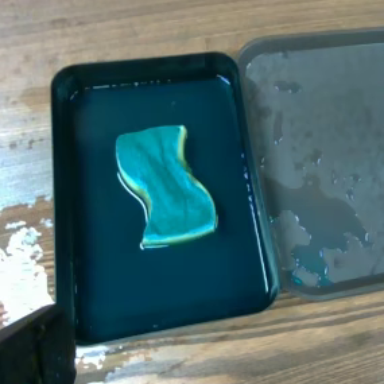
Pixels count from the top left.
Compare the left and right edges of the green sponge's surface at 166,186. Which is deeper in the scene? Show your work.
Normal (right, down, forward): [-0.10, -0.30, -0.95]
Result: Left
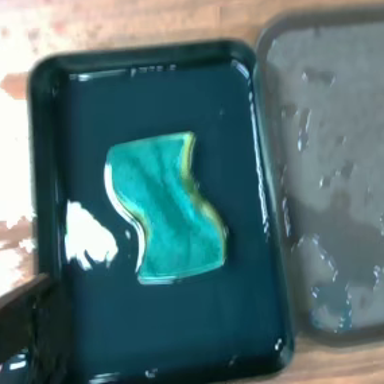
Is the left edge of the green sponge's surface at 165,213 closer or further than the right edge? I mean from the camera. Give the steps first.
Normal (right, down, forward): [-0.13, -0.07, -0.99]
Result: Further
